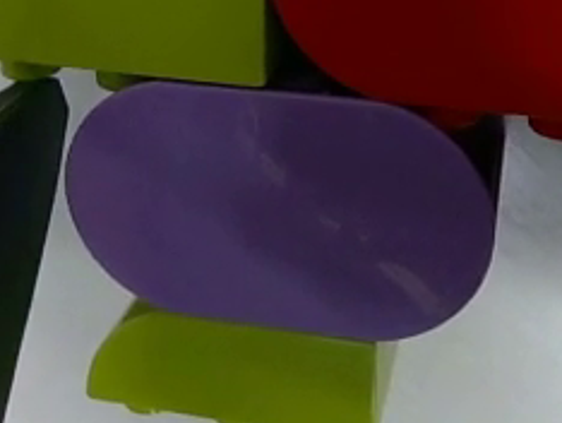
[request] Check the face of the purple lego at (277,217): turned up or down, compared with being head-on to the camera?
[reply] down
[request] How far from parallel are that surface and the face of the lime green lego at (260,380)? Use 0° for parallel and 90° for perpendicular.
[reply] 1°
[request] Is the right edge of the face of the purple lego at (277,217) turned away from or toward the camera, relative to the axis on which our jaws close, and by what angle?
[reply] toward by 13°
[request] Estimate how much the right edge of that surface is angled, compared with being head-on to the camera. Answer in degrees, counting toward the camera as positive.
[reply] 18
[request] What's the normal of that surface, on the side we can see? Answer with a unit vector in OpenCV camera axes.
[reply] [-0.27, 0.49, -0.83]
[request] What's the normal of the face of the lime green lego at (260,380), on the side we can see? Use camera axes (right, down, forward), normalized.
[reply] [-0.28, 0.50, -0.82]
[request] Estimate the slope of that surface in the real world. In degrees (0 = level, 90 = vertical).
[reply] 1°
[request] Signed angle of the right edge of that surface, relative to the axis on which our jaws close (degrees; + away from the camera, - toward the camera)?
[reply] -14
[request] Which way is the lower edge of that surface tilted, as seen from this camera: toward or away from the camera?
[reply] away
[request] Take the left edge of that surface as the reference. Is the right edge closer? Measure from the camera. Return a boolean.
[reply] true
